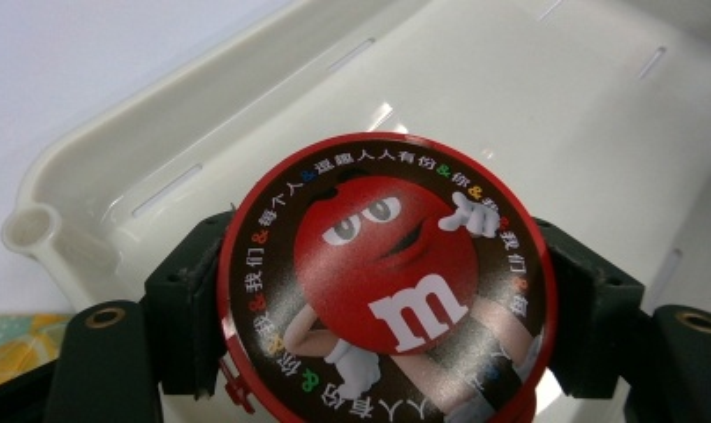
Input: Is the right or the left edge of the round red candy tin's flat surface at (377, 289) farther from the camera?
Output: right
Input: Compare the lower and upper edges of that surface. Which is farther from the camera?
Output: upper
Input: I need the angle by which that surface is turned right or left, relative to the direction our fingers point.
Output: 4 degrees right
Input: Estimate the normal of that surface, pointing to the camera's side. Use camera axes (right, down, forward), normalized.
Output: x=0.09, y=-0.40, z=-0.91
